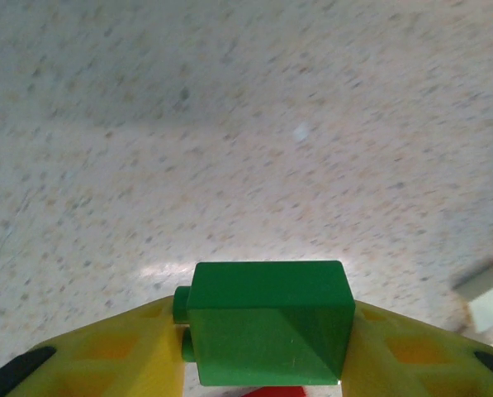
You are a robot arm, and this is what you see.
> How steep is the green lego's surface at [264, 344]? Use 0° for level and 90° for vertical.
15°
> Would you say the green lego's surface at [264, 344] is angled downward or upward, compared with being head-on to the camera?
down
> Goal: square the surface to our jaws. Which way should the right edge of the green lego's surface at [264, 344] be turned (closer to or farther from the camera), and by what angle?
turn it 1° closer to the camera
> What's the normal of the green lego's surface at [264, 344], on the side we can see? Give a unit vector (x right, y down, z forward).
(-0.02, 0.44, -0.90)
